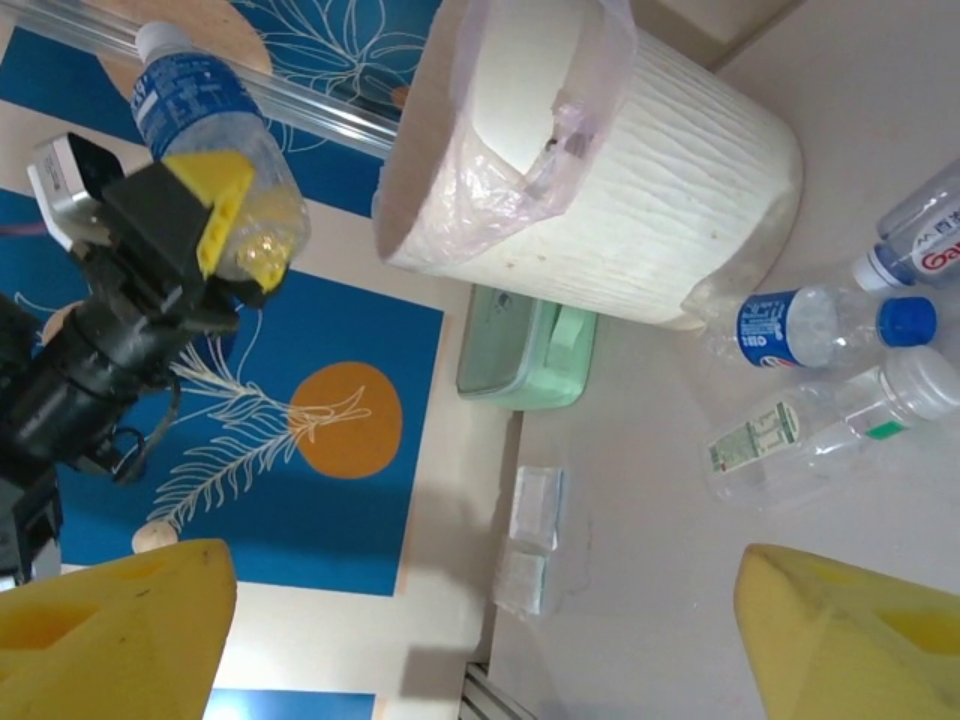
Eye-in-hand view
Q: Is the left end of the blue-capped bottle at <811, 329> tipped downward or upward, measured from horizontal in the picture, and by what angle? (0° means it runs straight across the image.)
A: 2 degrees down
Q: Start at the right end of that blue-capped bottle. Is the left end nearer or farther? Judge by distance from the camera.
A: Farther
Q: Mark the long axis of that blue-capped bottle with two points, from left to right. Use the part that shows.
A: <705, 333> and <937, 325>
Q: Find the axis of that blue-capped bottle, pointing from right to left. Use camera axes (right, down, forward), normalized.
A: [-0.61, 0.00, 0.79]
